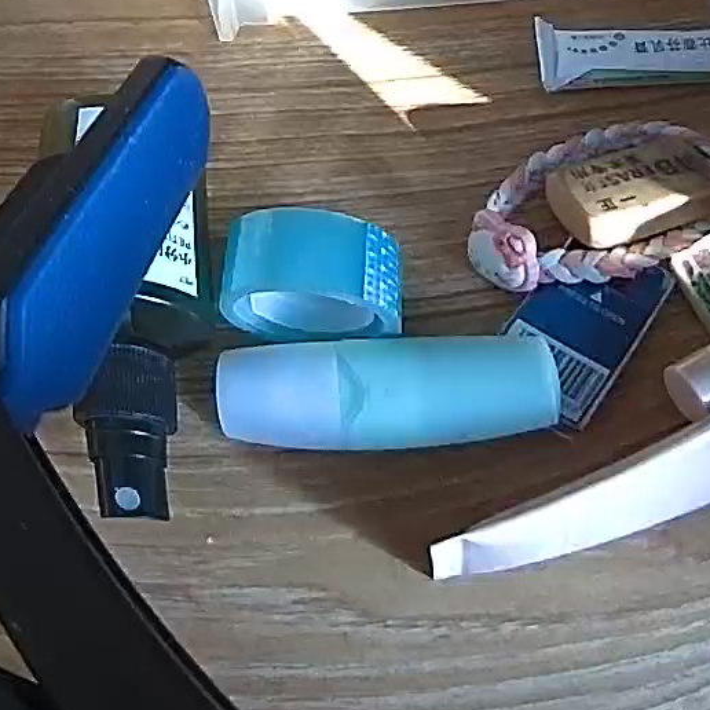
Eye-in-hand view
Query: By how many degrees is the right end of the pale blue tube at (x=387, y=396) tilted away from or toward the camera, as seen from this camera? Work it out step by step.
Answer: Ends: right (x=558, y=386); left (x=216, y=392)
Axis, left to right (right, down, forward): (0.99, -0.04, -0.15)
Result: 7 deg toward
